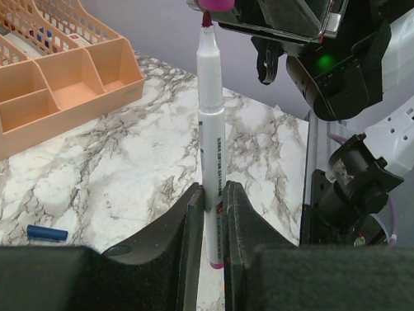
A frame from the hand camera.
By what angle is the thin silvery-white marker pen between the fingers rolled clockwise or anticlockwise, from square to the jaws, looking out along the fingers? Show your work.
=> Ends: upper [207, 11]; lower [216, 268]
Axis, lower to upper (right, down, forward): (-0.04, -0.83, -0.55)
Fingers: (0.04, -0.78, 0.63)
Result: 0°
